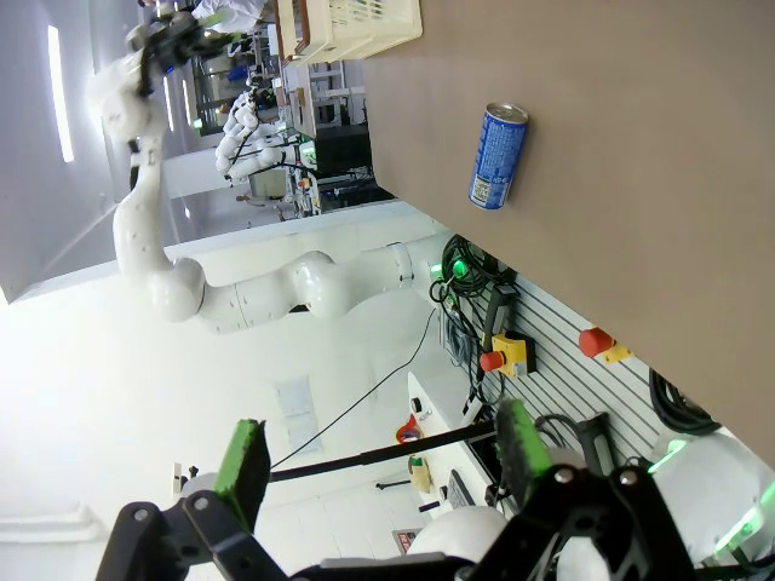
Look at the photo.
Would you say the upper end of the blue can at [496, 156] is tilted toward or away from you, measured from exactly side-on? Toward.
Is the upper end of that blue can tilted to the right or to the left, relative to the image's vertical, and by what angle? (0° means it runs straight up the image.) 14 deg right.
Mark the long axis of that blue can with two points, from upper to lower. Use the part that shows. [510, 103] and [483, 208]
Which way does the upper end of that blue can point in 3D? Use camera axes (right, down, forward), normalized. (0.07, -0.66, -0.75)
